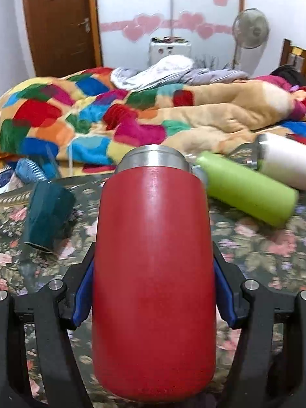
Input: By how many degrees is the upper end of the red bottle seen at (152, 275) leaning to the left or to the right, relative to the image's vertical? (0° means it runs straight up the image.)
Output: To the right by 2 degrees.
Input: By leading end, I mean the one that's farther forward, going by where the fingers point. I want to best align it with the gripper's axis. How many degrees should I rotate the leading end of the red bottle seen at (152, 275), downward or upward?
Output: Turn it downward by 49 degrees.
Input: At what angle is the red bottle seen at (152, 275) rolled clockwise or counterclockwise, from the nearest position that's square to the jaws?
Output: Clockwise by 2 degrees.
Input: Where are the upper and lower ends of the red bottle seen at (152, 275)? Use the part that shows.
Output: (156, 145) and (148, 401)
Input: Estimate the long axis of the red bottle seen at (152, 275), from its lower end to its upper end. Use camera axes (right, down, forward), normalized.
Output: [0.03, -0.92, 0.40]
